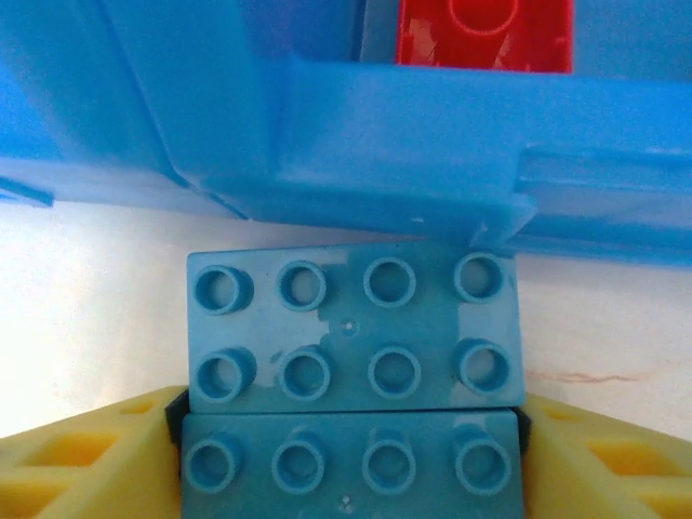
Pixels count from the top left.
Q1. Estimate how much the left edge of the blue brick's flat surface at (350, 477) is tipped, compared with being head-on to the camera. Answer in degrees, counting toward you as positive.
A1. -4

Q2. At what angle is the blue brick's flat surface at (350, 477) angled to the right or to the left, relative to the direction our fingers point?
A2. To the left by 5°.

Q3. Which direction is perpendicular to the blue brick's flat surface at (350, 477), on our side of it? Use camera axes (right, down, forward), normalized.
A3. x=-0.08, y=-0.08, z=-0.99

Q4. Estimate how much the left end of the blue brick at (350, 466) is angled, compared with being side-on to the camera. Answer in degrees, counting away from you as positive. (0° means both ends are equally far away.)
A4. 5

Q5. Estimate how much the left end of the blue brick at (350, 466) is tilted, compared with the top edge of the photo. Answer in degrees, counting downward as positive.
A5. 2

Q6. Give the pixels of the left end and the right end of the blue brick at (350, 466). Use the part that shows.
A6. (177, 470) and (523, 461)

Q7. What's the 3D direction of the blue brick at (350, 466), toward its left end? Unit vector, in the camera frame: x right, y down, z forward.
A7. x=-1.00, y=0.06, z=0.07

